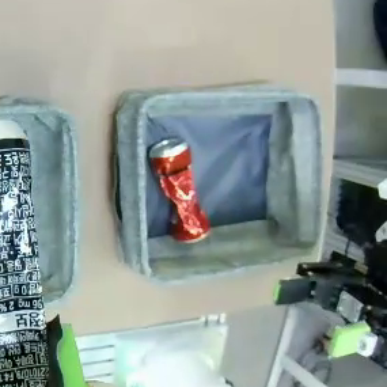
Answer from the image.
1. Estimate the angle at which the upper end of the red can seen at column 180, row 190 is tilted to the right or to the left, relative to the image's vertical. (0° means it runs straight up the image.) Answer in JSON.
{"direction": "left", "degrees": 19}
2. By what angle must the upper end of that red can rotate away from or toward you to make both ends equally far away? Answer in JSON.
{"turn": "away", "degrees": 22}
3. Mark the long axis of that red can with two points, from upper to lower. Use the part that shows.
column 162, row 140 and column 196, row 240
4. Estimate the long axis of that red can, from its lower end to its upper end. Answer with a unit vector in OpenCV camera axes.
(-0.29, -0.88, -0.38)
